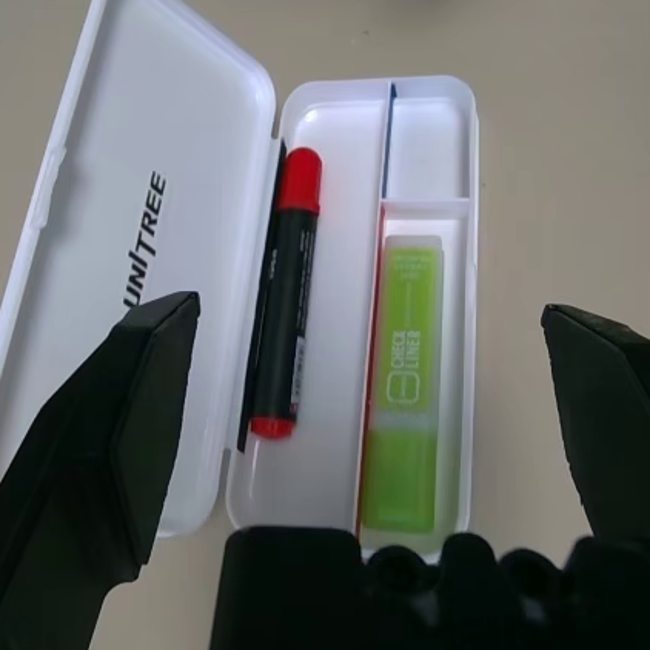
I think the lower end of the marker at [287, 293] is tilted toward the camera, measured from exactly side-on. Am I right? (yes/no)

Yes.

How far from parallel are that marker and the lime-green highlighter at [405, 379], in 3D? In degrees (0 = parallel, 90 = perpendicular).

1 deg.

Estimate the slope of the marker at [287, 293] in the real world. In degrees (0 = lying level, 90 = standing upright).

0 deg.

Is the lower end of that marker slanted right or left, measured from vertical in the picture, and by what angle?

6 deg left.

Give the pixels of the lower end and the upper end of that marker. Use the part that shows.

[272, 438] and [303, 148]

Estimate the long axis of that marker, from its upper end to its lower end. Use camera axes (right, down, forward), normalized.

(-0.08, 0.95, -0.30)

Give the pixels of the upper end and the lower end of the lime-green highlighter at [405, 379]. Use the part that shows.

[409, 235] and [401, 532]

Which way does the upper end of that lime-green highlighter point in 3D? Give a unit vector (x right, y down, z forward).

(0.07, -0.95, 0.29)

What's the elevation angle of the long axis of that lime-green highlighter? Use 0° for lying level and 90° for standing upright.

1 deg.

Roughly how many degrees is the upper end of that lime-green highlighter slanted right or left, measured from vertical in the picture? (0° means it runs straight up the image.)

2 deg right.

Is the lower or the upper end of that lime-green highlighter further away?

Upper.

